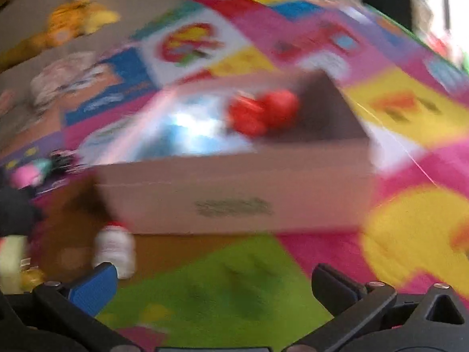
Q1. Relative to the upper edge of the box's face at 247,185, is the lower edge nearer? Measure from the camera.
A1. no

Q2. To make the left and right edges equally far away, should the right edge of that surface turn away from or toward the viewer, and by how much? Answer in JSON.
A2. {"turn": "away", "degrees": 7}

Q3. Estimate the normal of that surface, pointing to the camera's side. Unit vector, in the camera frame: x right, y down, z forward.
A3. x=-0.13, y=0.52, z=-0.84

